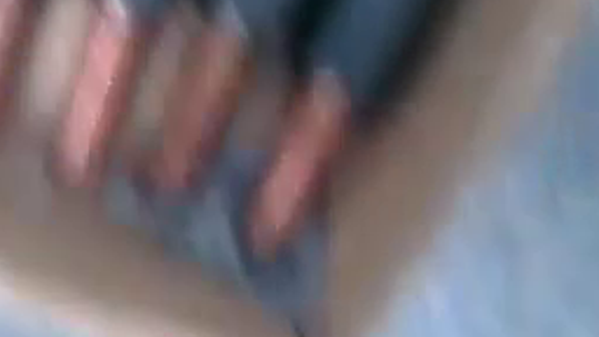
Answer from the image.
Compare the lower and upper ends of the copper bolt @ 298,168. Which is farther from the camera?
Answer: lower
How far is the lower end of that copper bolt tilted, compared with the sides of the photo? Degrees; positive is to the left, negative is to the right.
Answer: 24
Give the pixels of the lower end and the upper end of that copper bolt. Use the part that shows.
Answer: 259,256 and 339,77
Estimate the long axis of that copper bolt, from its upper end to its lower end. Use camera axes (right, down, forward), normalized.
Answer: (-0.38, 0.89, 0.26)
